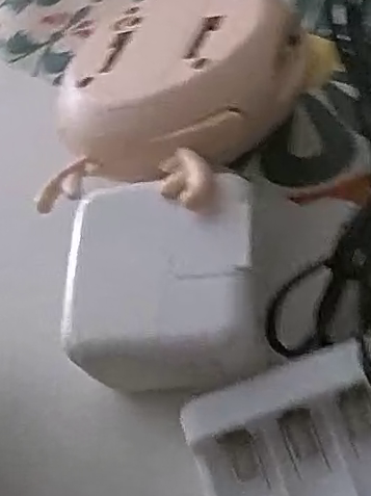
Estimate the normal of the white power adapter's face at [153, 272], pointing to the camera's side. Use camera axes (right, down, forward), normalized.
x=-0.27, y=-0.44, z=-0.86
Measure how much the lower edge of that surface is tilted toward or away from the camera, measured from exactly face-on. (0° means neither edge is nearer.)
toward by 25 degrees
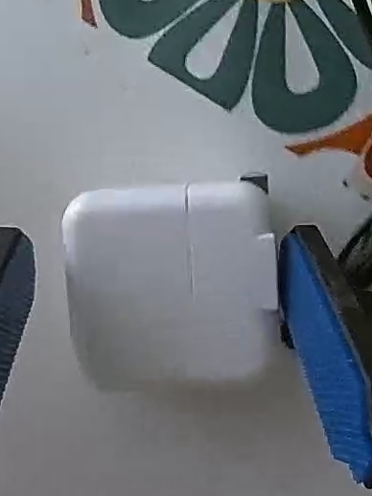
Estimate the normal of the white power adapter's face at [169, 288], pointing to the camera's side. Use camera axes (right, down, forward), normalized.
x=-0.08, y=0.12, z=-0.99
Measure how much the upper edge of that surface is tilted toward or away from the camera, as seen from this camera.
toward by 11 degrees
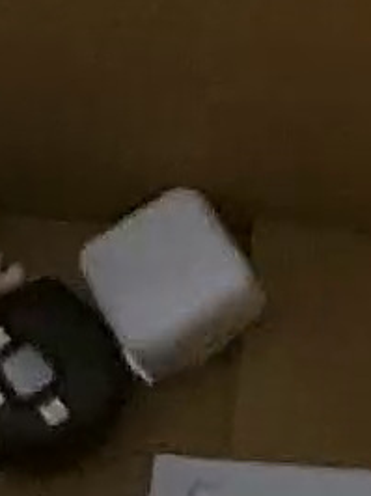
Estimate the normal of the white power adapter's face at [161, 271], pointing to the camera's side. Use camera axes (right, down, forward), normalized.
x=-0.23, y=-0.43, z=-0.88
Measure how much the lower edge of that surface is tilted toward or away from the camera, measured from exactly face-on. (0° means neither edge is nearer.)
toward by 25 degrees
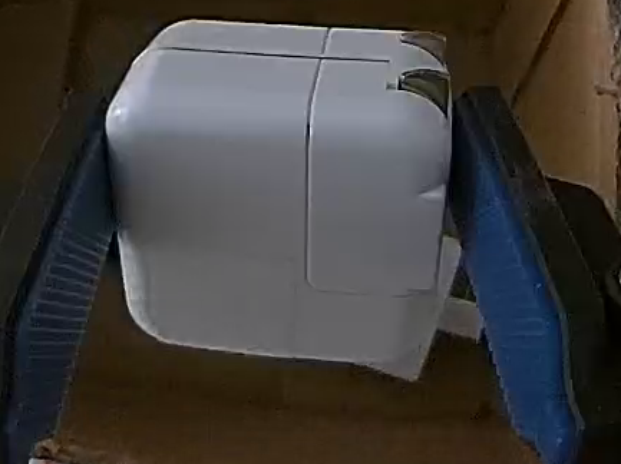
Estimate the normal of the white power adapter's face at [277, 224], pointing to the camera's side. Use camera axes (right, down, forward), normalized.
x=-0.12, y=0.45, z=-0.89
